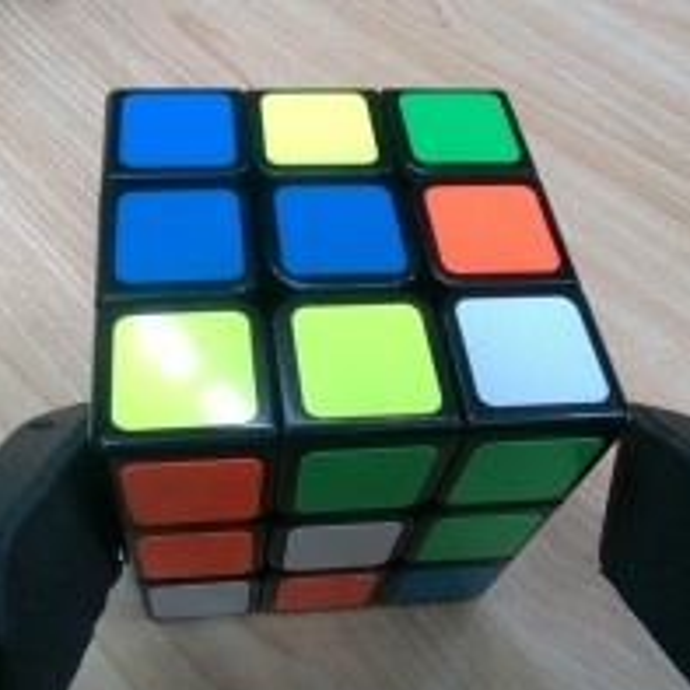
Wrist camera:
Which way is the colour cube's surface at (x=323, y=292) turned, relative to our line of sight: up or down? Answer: Up
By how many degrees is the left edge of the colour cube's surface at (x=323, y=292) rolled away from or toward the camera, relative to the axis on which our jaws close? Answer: 2 degrees toward the camera
